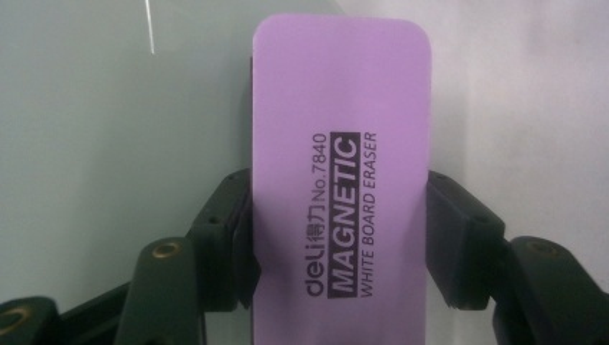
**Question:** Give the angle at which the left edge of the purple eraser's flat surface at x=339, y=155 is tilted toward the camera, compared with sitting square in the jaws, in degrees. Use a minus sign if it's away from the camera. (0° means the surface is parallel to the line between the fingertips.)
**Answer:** -1

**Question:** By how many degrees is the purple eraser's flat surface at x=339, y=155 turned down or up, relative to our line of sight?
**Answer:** 2° down

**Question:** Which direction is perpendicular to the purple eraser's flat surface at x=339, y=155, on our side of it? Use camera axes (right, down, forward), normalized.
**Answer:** (-0.01, 0.09, -1.00)

